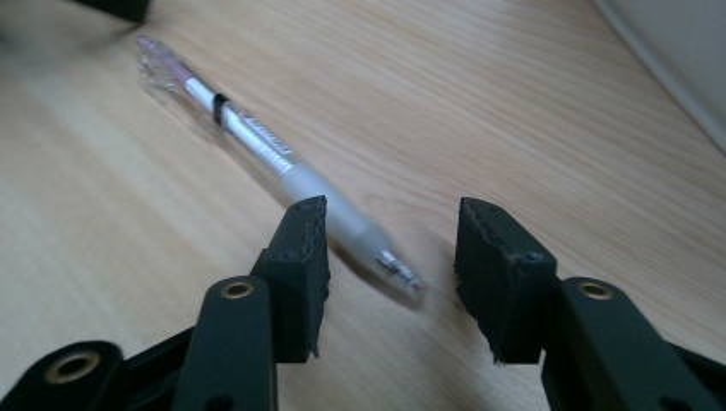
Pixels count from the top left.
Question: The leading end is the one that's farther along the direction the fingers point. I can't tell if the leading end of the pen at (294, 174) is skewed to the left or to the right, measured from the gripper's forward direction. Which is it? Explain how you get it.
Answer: Ends: left (139, 36); right (424, 291)
Axis, right to left (right, down, forward): (-0.72, -0.62, 0.32)
Fingers: (-0.01, -0.31, 0.95)
Result: left

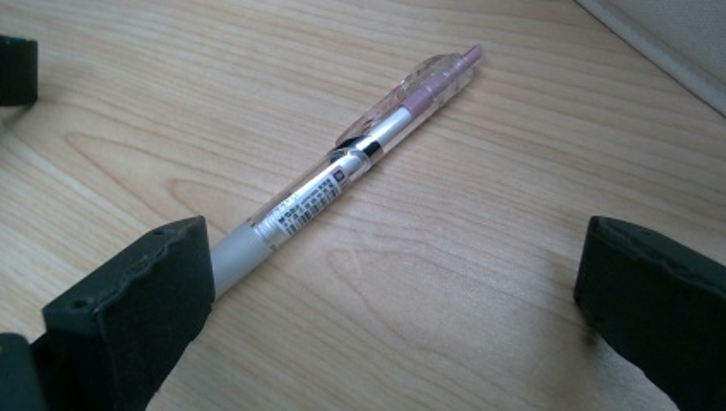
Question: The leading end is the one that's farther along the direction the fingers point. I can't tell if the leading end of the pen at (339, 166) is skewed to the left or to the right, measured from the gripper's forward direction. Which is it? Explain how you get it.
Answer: Ends: right (476, 43); left (206, 286)
Axis, left to right (right, down, forward): (0.70, -0.67, 0.26)
Fingers: (-0.01, -0.31, 0.95)
Result: right

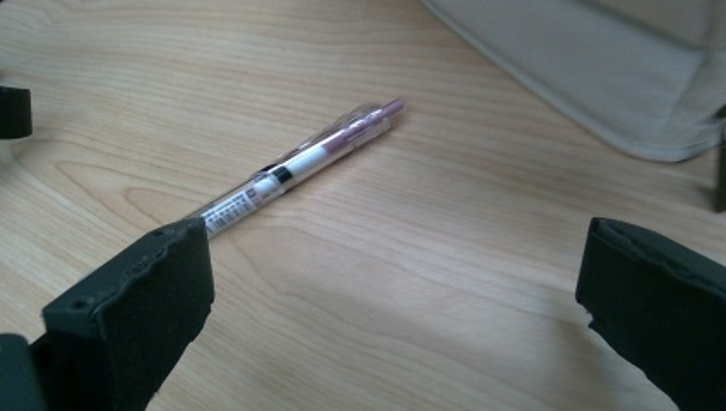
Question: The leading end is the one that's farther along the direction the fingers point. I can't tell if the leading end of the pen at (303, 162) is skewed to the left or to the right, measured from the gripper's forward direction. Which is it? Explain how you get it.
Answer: Ends: right (402, 100); left (200, 227)
Axis, left to right (right, down, forward): (0.81, -0.55, 0.19)
Fingers: (-0.01, -0.31, 0.95)
Result: right

